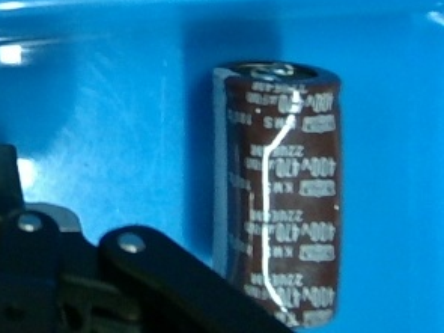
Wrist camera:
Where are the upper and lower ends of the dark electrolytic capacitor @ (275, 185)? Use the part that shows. (267, 62) and (285, 325)
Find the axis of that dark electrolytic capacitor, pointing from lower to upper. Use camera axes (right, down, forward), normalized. x=-0.01, y=-0.95, z=-0.32
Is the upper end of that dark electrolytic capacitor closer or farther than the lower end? Closer
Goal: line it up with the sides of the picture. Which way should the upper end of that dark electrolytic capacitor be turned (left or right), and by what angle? Turn it 4 degrees right
